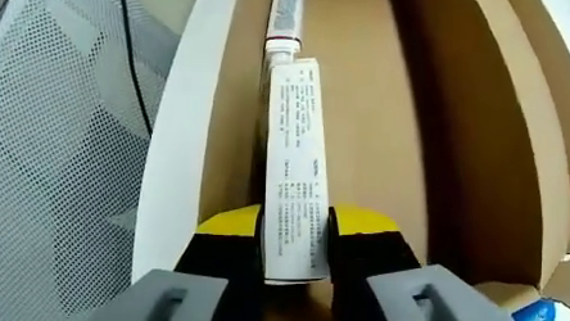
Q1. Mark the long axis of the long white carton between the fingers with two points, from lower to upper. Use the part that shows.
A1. [296, 283] and [295, 59]

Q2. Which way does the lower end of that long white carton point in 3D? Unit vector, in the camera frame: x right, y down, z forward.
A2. [-0.01, 0.94, -0.34]

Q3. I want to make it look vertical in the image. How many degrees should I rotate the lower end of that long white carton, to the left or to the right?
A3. 0 degrees.

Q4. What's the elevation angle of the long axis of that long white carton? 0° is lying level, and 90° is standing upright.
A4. 5 degrees.

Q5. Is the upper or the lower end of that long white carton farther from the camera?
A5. Upper.

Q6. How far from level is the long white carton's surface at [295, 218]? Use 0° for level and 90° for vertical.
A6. 8 degrees.

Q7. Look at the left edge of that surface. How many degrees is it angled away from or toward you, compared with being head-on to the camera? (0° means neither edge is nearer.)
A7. 2 degrees away.

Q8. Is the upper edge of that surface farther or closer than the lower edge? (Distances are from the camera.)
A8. Farther.

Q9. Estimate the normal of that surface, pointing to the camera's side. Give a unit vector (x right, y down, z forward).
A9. [-0.07, -0.38, -0.92]

